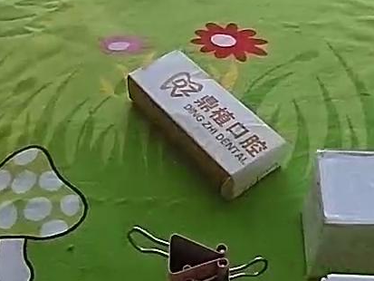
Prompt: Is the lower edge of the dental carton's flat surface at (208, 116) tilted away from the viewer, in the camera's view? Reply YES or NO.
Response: NO

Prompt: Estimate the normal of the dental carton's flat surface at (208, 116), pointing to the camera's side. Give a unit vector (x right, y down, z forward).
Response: x=-0.03, y=-0.67, z=-0.74

